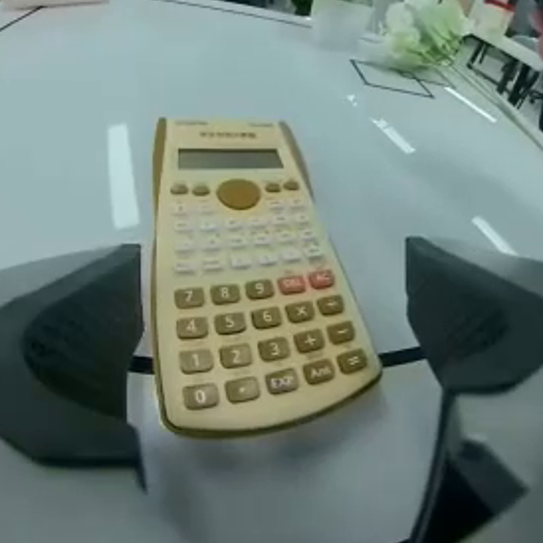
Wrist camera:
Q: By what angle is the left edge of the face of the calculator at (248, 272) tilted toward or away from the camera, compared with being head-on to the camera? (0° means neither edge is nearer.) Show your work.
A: Normal (right, down, forward): [0.15, -0.44, -0.88]
Result: toward by 6 deg
